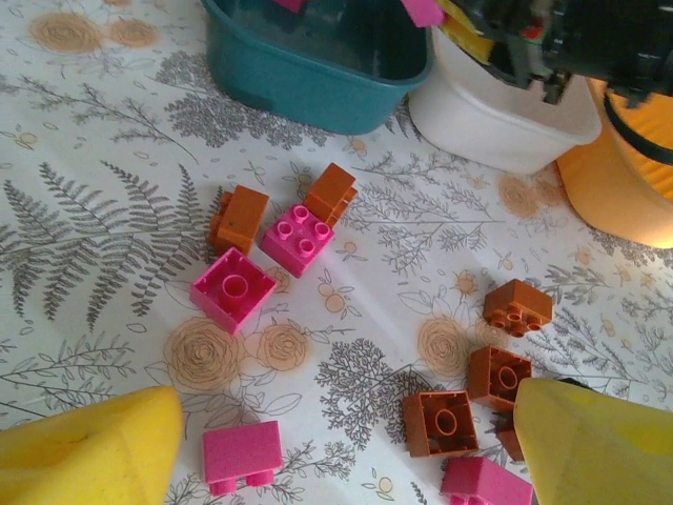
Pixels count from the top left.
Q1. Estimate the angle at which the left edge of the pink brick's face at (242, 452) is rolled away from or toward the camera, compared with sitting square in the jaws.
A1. Toward by 20°.

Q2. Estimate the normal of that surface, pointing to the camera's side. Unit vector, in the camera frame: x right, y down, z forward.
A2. x=0.31, y=-0.47, z=-0.82

